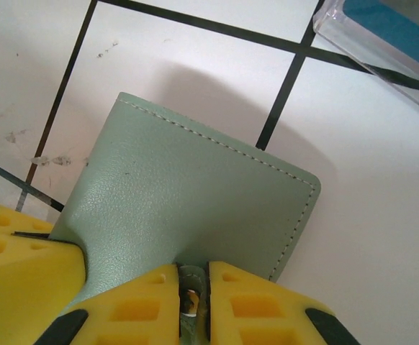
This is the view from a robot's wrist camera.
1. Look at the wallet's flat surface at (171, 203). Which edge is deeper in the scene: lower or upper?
Lower
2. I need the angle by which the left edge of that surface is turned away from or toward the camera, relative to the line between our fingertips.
3 degrees away
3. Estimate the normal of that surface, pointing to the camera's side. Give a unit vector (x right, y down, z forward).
[0.01, 0.10, -0.99]
